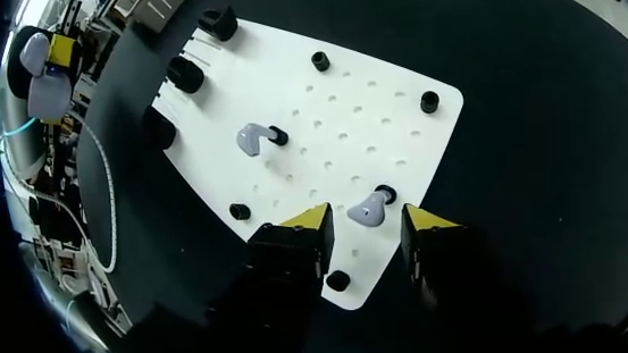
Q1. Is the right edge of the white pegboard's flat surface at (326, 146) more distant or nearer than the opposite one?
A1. Nearer

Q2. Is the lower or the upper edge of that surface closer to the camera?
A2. Lower

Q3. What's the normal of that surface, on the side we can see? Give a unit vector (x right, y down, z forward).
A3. (-0.37, -0.09, -0.92)

